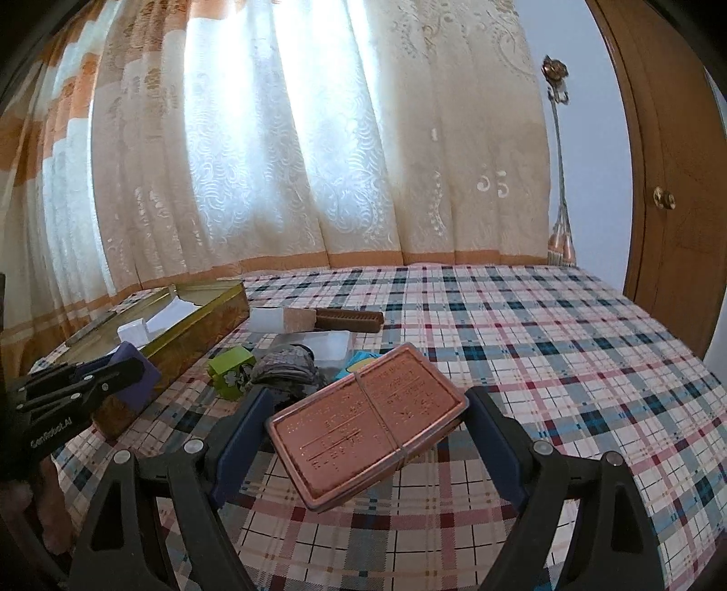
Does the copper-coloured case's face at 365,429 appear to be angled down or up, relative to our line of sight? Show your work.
Normal (right, down, forward): x=-0.04, y=-0.77, z=-0.64
Result: up
